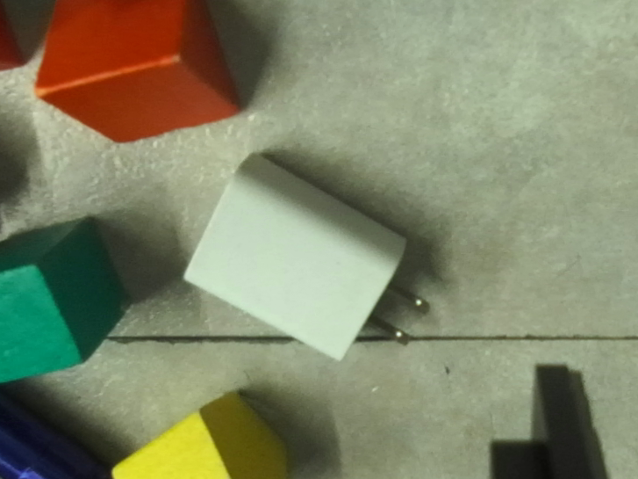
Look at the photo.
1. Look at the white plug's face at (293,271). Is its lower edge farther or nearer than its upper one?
Farther
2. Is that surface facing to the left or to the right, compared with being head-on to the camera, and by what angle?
12 degrees left
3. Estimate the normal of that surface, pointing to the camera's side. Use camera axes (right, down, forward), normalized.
[-0.17, 0.33, -0.93]
